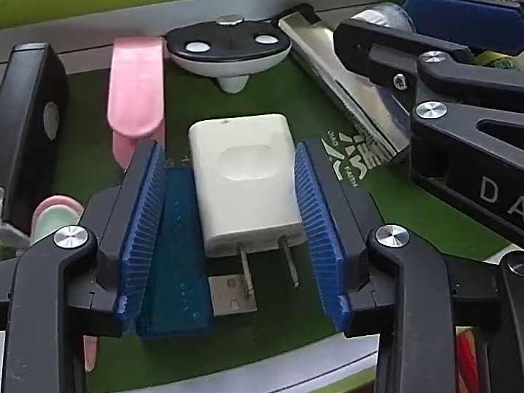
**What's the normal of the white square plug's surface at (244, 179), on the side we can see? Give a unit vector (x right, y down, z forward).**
[0.13, -0.40, -0.91]

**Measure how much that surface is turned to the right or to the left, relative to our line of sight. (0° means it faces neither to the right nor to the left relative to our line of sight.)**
6° to the right

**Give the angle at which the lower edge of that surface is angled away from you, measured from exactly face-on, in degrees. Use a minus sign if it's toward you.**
-26

